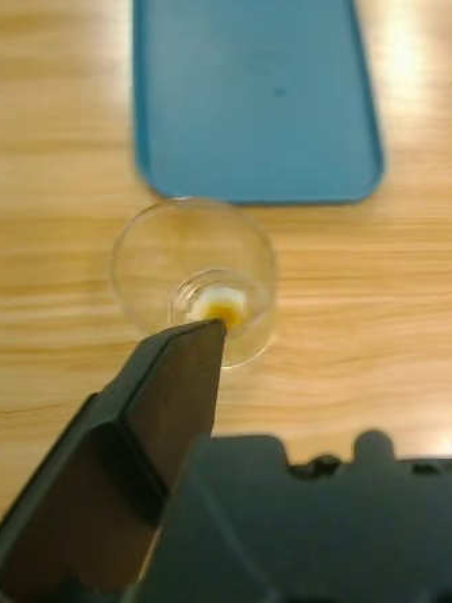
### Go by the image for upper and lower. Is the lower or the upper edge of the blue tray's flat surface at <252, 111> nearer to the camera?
Lower.

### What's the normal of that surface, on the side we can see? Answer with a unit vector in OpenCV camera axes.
[-0.12, -0.33, -0.94]

